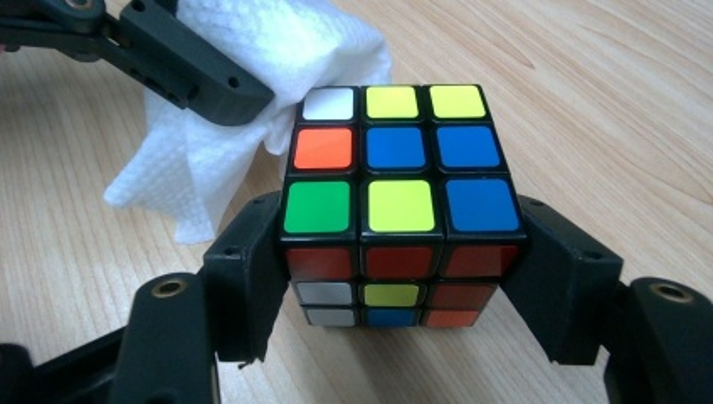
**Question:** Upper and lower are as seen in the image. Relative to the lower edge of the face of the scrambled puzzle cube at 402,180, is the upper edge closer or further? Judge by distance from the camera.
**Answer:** Further

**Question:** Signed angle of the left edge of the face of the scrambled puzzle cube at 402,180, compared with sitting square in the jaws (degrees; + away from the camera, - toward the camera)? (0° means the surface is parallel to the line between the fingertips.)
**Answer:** 2

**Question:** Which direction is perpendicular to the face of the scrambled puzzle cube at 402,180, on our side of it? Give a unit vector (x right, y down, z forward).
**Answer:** [-0.02, -0.59, -0.81]

